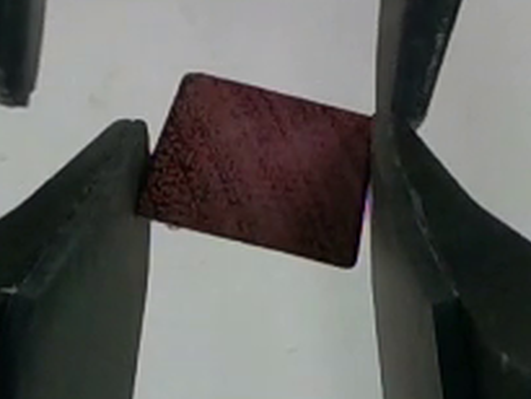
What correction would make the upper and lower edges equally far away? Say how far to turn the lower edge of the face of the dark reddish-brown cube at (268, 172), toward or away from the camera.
turn it 40 degrees away from the camera
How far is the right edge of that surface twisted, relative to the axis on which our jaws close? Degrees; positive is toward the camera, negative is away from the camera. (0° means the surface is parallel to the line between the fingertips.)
-10
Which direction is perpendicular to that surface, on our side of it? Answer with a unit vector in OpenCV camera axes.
(0.14, -0.62, -0.77)
